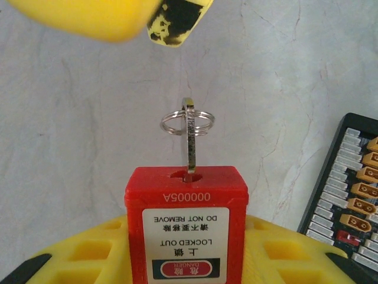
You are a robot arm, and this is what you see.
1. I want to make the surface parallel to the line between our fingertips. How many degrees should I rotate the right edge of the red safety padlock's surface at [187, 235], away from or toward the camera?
turn it 1° toward the camera
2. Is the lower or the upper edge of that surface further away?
the lower edge
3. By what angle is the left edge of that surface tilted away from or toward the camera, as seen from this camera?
1° toward the camera
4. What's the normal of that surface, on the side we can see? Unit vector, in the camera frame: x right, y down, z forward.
(0.03, 0.24, -0.97)
